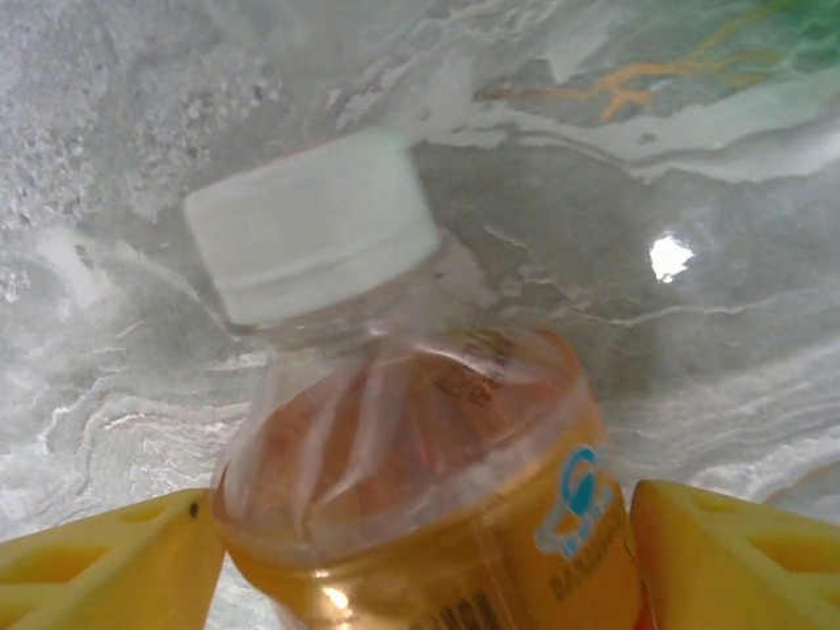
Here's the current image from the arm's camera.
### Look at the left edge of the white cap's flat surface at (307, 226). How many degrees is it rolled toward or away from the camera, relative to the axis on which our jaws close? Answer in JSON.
{"direction": "away", "degrees": 6}

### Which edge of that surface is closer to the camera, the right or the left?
Right

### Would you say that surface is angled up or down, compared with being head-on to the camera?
Down

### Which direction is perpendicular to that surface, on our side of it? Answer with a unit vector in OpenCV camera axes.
(-0.11, 0.36, -0.93)

